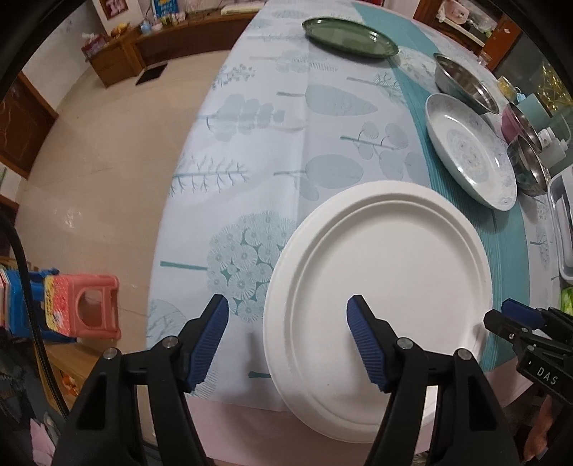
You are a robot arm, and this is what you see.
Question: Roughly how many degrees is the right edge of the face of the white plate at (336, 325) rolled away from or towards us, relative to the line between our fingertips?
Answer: 6 deg towards us

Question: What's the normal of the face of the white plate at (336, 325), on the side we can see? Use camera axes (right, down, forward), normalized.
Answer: x=-0.08, y=-0.23, z=-0.97

